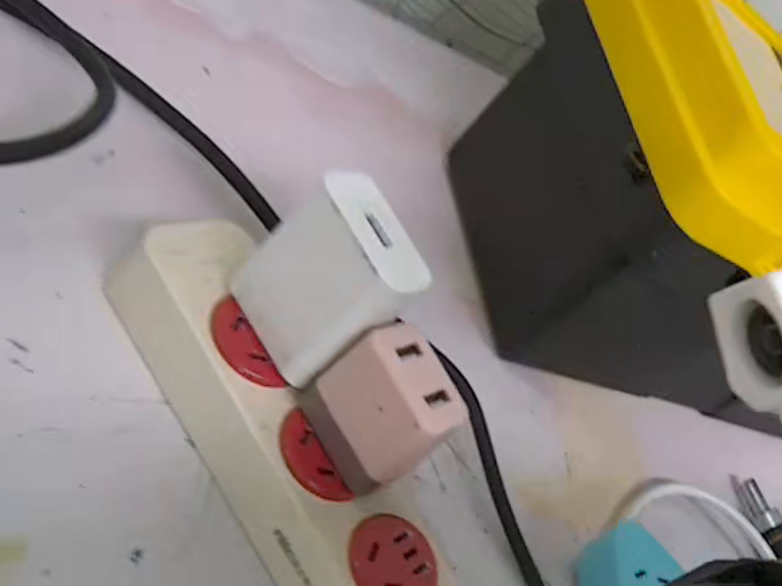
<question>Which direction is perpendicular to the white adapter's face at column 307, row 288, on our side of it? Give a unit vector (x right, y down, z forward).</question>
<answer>[-0.63, 0.10, -0.77]</answer>
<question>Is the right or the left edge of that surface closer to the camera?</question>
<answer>right</answer>
